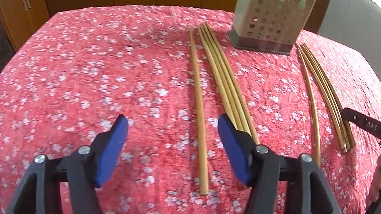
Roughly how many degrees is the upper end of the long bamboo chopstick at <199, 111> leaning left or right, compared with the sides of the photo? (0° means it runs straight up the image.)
Left by 4°
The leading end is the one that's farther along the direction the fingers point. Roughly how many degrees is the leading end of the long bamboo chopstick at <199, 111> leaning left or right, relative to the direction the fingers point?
Right by 2°
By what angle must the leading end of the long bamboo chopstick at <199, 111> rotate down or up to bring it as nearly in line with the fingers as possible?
Turn it down by 30°
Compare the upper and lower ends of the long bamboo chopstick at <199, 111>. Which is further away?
Upper
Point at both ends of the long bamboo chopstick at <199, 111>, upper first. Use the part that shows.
<191, 27> and <203, 195>
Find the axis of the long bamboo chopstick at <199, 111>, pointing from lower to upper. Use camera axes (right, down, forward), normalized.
(-0.04, -0.83, 0.56)
